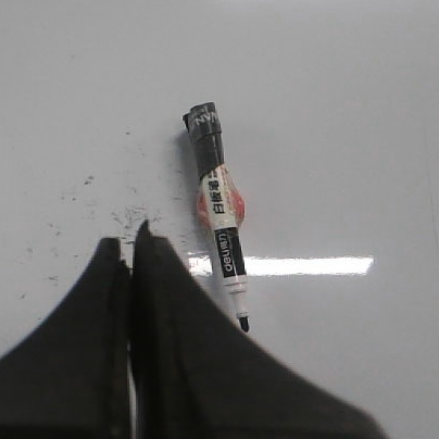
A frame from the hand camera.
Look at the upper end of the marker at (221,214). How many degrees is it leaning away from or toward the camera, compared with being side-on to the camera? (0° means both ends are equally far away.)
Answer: Away by 5°.
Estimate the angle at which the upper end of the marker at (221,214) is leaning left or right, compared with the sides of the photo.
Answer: Left by 11°.
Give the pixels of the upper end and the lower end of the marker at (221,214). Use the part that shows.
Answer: (200,104) and (244,332)
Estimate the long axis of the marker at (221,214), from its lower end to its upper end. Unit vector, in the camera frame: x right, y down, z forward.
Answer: (-0.18, -0.98, 0.08)
